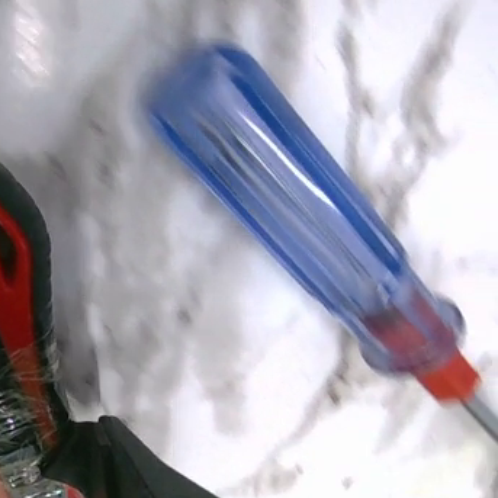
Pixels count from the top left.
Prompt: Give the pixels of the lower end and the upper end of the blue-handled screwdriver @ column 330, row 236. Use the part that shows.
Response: column 495, row 440 and column 181, row 54

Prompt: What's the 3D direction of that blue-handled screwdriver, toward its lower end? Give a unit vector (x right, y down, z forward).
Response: (0.56, 0.63, 0.53)

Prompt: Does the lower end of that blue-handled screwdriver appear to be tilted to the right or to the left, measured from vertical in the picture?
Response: To the right.

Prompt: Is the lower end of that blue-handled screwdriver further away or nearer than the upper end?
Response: Further away.

